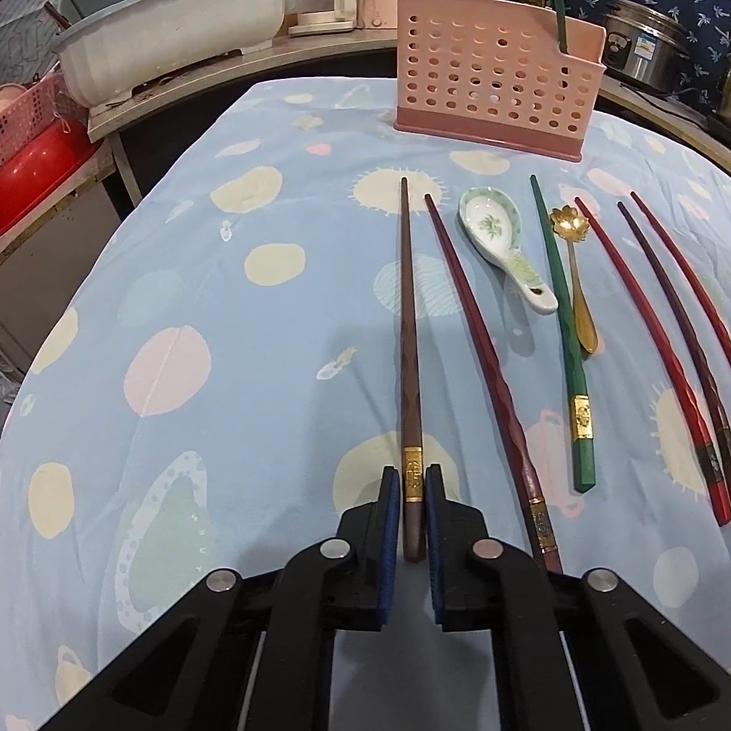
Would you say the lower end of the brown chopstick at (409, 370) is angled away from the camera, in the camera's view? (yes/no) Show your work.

Ends: lower (415, 563); upper (404, 177)
Axis, upper to lower (right, down, forward): [-0.04, 0.81, -0.58]
Result: No

